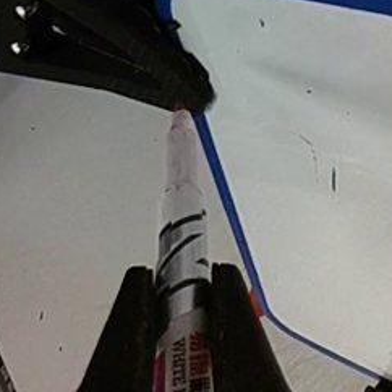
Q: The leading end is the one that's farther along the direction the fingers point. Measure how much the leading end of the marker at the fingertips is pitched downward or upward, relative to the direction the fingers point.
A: 1° down
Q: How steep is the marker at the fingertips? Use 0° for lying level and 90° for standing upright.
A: 20°
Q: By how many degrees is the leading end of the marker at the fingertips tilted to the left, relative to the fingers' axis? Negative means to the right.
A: 1
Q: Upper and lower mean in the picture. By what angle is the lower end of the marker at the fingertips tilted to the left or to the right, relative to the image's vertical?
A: 1° right
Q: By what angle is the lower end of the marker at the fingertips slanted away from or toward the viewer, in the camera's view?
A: 42° toward
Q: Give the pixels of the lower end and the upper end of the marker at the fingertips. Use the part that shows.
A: (185, 391) and (181, 110)
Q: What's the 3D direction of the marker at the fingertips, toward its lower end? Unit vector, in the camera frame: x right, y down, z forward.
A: x=0.03, y=0.71, z=-0.70
